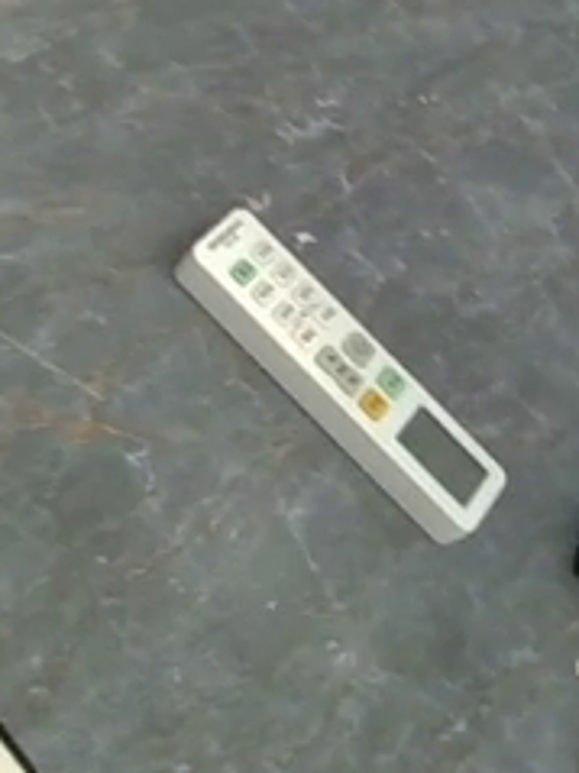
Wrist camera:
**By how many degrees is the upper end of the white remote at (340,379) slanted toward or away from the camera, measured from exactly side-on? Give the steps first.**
Ends: upper (202,239); lower (481,521)
Axis, lower to upper (right, down, forward): [-0.70, -0.71, -0.08]
Result: 6° toward

